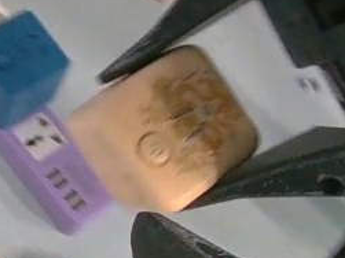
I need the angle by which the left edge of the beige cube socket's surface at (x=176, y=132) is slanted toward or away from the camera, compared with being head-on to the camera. 23 degrees toward the camera.
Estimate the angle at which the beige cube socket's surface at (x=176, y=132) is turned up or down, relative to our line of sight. 6 degrees up.
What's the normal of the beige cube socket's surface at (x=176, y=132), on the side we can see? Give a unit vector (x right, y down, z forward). [0.39, -0.10, -0.92]
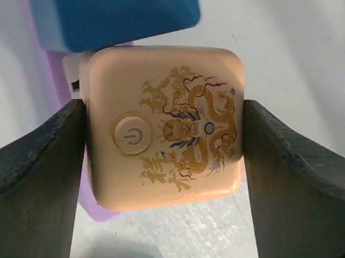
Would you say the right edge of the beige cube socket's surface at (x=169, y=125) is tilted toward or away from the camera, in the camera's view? Away from the camera.
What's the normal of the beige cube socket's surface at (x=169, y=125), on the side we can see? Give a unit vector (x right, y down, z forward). [0.25, 0.18, -0.95]
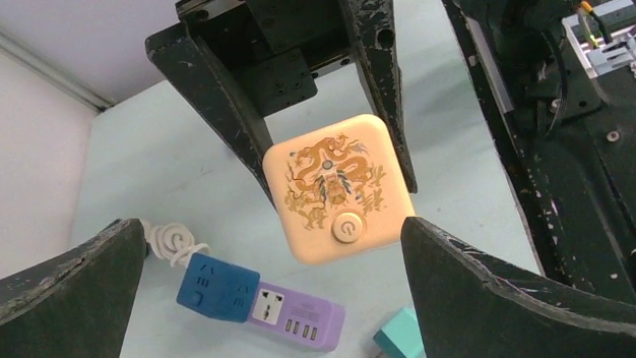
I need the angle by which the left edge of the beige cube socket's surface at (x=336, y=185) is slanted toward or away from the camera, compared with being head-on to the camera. 3 degrees away from the camera.
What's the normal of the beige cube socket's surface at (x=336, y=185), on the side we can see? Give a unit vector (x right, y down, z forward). [-0.10, 0.05, -0.99]
